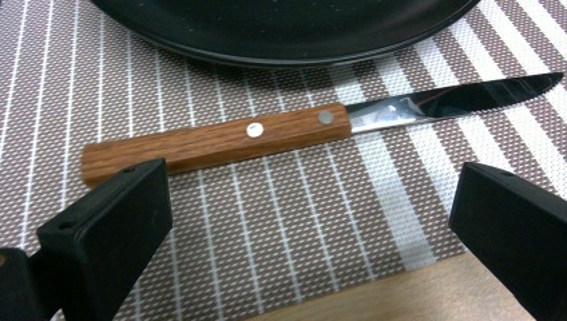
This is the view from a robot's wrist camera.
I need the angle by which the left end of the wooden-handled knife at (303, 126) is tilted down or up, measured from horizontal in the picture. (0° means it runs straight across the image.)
10° down

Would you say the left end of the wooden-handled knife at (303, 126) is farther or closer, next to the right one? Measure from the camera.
Closer

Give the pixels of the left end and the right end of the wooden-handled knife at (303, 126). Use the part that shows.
(80, 166) and (562, 81)

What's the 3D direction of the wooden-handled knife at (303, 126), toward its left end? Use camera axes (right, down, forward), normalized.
[-0.97, 0.19, -0.17]

